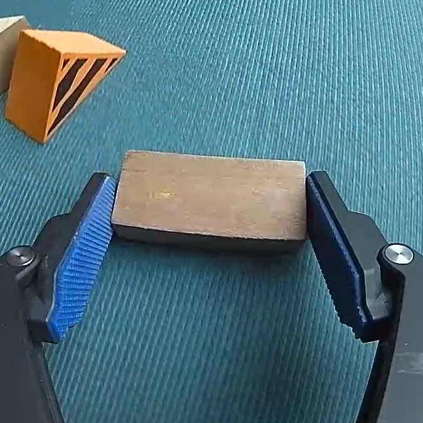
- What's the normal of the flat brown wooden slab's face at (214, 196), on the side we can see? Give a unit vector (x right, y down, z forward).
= (-0.05, -0.34, -0.94)
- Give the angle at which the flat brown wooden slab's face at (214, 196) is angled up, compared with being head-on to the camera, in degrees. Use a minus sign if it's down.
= 22
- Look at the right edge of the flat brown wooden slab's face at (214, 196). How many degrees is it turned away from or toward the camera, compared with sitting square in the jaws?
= Toward the camera by 3°.
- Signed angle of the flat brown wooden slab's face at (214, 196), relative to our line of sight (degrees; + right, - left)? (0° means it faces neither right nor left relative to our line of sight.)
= -2
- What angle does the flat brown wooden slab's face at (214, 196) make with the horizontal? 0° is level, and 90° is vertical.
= 3°.
